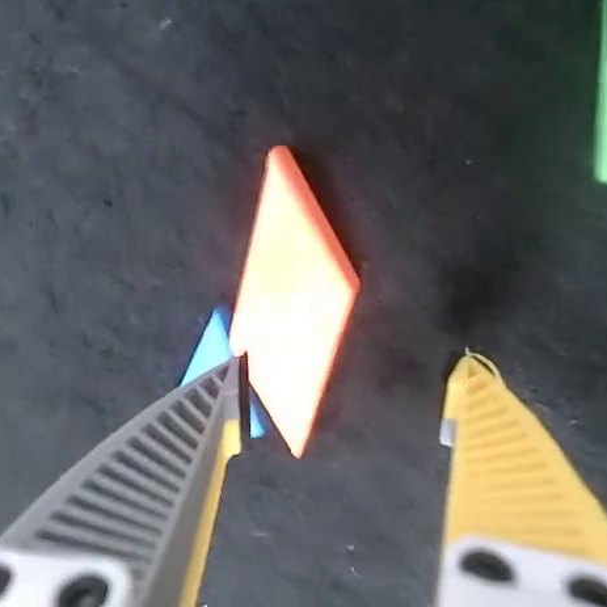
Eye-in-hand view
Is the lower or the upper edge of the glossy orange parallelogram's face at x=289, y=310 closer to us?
Upper
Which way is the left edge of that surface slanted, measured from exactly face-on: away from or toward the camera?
Away
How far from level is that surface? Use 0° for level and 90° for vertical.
3 degrees
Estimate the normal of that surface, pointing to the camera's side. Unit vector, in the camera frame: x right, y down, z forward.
[-0.30, 0.39, -0.87]
